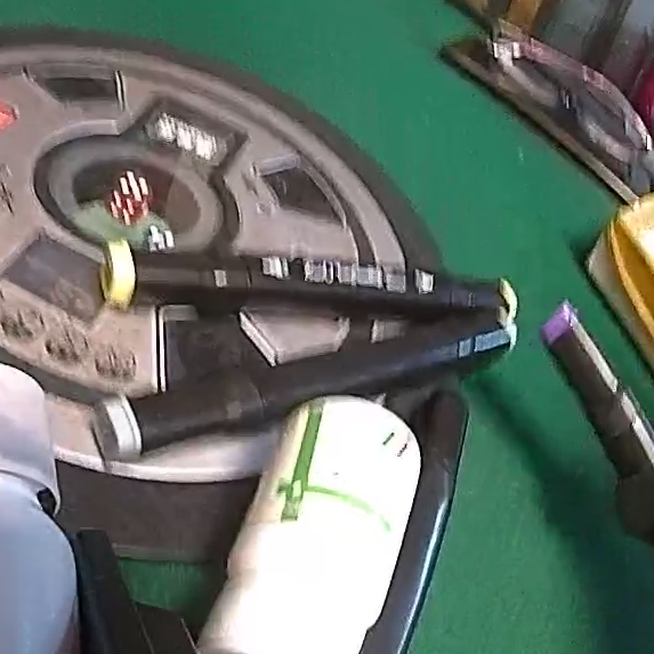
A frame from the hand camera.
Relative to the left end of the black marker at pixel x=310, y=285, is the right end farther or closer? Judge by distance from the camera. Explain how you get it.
Ends: right x=515, y=302; left x=100, y=276
Axis, left to right (right, down, forward): x=0.85, y=0.03, z=0.53
Result: farther
